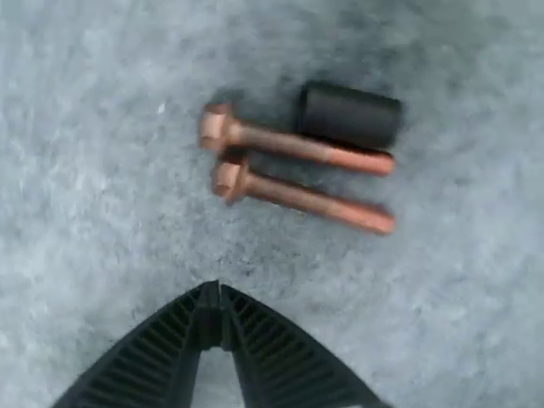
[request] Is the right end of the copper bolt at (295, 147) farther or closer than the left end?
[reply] farther
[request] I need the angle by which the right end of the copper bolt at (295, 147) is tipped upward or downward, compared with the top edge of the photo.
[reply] 13° down
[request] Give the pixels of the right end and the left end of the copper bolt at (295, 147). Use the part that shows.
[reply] (393, 169) and (200, 125)
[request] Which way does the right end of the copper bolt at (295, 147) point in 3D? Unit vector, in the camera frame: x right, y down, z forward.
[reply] x=0.94, y=0.18, z=0.30
